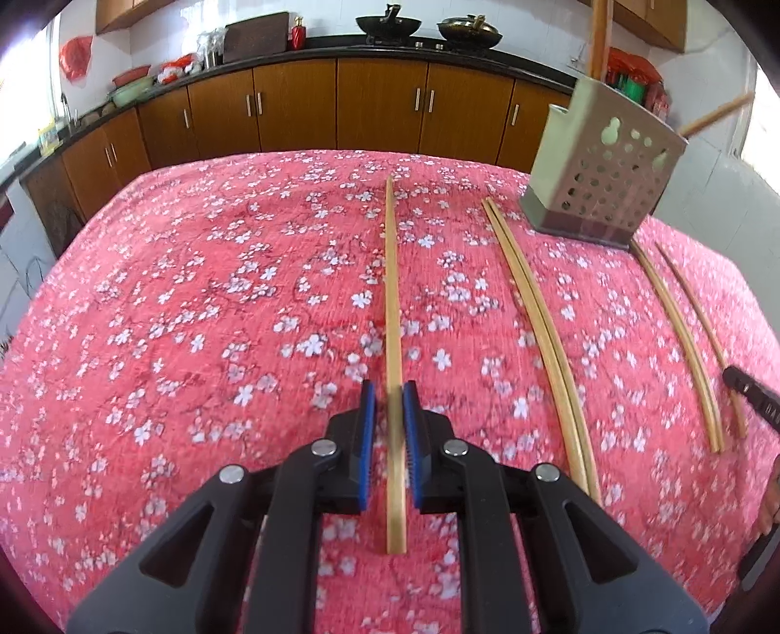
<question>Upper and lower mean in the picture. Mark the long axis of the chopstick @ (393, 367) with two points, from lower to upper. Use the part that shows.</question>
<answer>(397, 554) and (389, 177)</answer>
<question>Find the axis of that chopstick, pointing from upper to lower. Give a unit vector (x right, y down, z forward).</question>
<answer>[0.01, 0.78, -0.63]</answer>
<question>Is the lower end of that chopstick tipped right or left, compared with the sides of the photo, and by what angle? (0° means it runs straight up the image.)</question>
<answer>1 deg right</answer>
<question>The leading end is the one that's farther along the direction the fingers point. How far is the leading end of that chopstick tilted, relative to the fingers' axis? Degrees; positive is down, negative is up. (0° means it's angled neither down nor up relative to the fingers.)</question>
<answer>-36</answer>
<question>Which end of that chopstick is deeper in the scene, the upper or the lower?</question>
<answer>the upper end</answer>
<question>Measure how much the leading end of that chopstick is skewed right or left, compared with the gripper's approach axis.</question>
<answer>0 deg</answer>
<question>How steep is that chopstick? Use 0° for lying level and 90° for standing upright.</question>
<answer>0 deg</answer>
